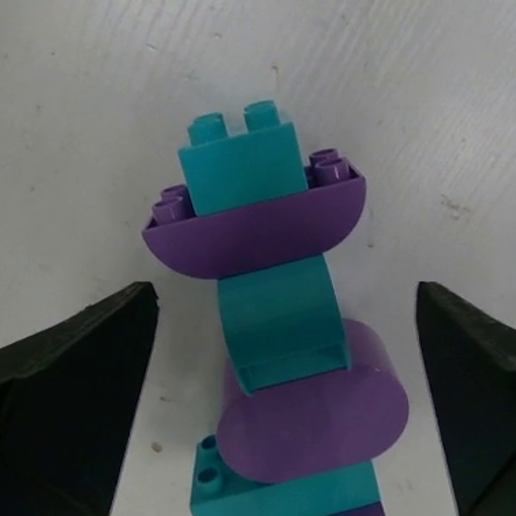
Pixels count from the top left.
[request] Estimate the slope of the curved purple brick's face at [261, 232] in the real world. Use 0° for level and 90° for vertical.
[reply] 2°
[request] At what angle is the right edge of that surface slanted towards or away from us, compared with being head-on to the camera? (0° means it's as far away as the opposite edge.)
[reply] away from us by 2°
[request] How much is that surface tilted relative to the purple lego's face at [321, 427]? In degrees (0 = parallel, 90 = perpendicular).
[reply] 2°
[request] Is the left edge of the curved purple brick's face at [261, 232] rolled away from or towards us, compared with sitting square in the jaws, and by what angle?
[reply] towards us by 6°
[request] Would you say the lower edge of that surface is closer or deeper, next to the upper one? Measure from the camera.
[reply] deeper
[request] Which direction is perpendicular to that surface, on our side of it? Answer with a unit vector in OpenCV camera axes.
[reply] [0.02, 0.41, -0.91]
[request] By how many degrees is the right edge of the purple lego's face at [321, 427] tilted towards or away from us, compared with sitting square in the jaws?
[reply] away from us by 5°
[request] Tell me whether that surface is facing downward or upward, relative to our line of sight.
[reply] downward
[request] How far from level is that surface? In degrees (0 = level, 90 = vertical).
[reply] 1°
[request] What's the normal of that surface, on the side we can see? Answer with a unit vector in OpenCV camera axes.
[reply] [0.01, 0.37, -0.93]
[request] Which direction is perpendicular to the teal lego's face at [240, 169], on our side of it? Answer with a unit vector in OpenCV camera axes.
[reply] [0.02, 0.32, -0.95]
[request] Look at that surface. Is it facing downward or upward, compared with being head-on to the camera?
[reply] downward
